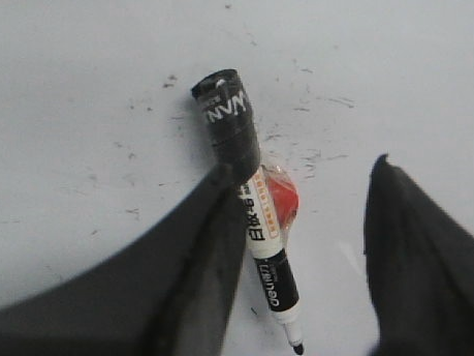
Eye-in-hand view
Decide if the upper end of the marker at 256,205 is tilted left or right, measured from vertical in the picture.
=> left
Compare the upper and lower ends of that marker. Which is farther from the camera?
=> lower
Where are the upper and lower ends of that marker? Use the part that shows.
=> 218,71 and 298,355
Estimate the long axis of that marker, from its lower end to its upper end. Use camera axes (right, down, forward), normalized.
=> [-0.26, -0.86, -0.45]
